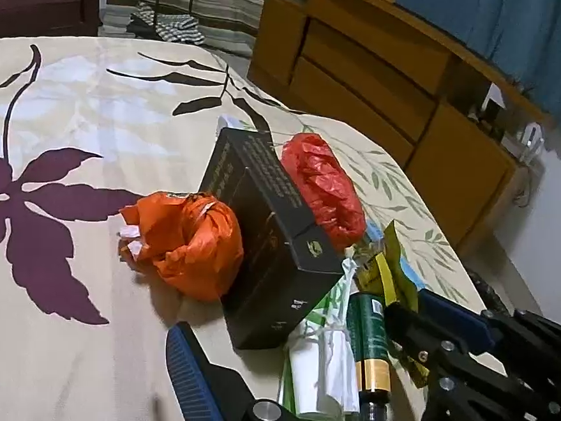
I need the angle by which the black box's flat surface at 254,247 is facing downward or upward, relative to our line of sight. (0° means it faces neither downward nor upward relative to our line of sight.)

2° up.

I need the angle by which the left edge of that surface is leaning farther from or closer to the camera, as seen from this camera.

56° farther.

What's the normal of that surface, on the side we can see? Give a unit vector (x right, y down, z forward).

[-0.80, -0.06, -0.60]

